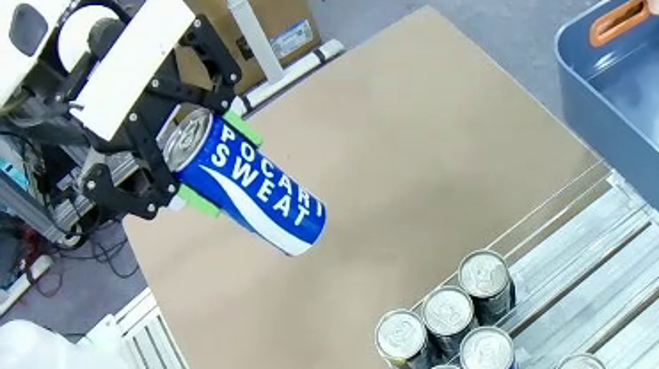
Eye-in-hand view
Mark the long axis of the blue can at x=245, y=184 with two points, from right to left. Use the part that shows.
x=318, y=237 and x=173, y=130
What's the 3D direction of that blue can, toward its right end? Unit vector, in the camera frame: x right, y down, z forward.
[0.61, 0.50, 0.62]
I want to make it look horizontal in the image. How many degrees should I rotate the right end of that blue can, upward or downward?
Turn it up by 37°.
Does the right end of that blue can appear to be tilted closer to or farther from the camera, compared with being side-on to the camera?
Farther.
